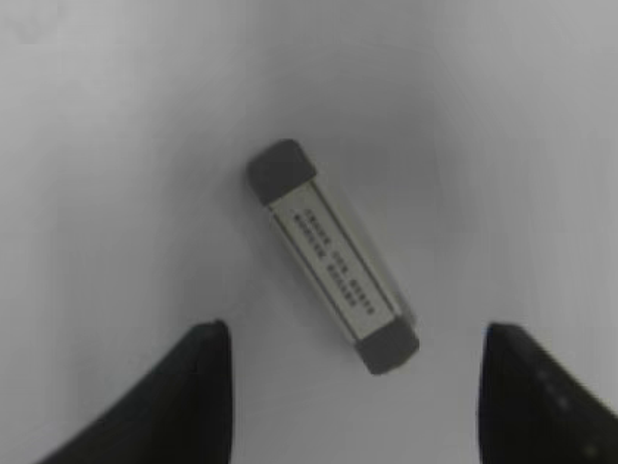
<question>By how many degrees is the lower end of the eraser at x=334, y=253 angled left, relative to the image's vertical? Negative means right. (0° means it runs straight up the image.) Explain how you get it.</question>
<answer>Ends: lower x=401, y=364; upper x=270, y=146
Result: -31</answer>
